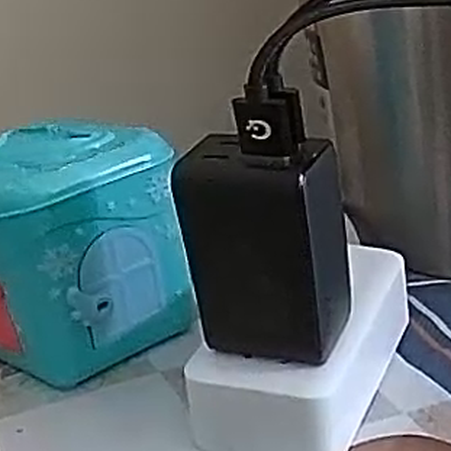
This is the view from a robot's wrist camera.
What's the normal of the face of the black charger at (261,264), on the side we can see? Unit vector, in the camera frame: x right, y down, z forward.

x=-0.29, y=0.42, z=-0.86

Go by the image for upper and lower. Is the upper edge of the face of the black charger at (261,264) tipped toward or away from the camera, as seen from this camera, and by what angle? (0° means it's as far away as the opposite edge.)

Toward by 28 degrees.

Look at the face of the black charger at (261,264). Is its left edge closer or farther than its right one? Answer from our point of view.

Farther.

